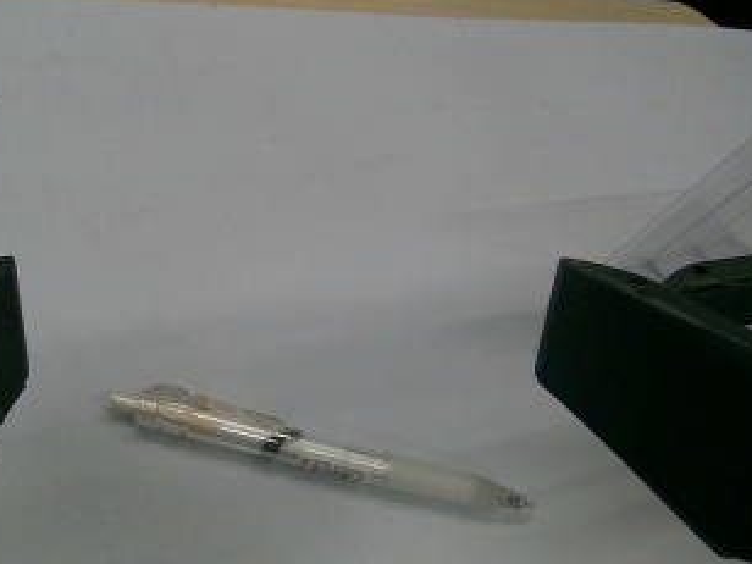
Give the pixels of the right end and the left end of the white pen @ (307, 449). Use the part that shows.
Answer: (533, 511) and (111, 394)
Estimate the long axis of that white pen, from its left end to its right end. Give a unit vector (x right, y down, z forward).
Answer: x=0.93, y=0.27, z=0.26
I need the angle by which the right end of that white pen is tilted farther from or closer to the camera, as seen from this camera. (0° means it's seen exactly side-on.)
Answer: 14° farther
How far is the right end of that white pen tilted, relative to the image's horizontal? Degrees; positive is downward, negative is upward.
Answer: 16
